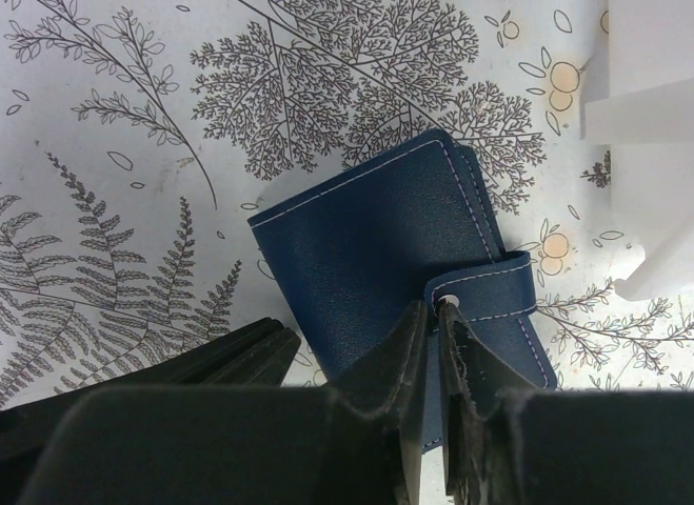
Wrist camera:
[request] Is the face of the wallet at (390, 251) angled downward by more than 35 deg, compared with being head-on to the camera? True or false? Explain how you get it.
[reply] Normal (right, down, forward): [-0.16, 0.25, -0.95]
Result: False.
